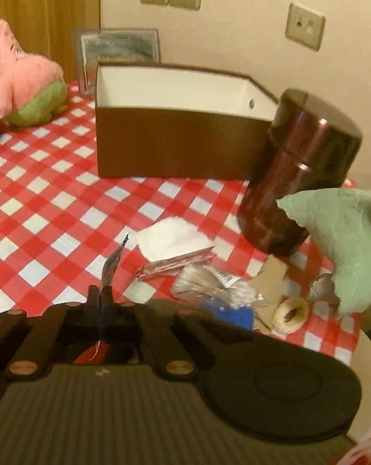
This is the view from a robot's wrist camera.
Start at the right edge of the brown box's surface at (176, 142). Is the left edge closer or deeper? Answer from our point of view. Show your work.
Normal (right, down, forward): x=0.18, y=0.80, z=-0.58
Result: closer

